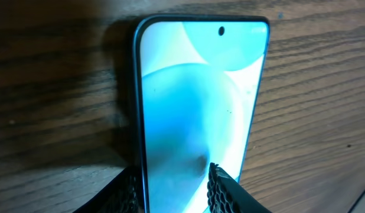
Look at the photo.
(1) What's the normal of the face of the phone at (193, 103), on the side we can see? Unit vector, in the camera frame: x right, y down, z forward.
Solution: (0.44, 0.35, -0.82)
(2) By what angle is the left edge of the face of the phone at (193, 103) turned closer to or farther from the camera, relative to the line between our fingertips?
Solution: 25 degrees closer to the camera
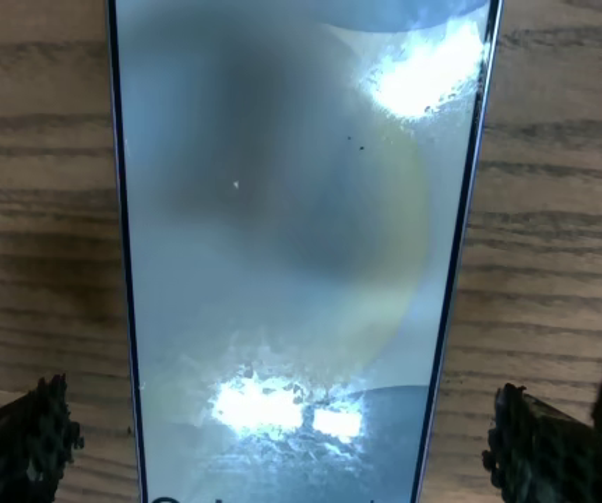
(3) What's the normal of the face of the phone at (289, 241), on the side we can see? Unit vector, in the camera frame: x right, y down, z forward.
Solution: (0.01, 0.29, -0.96)
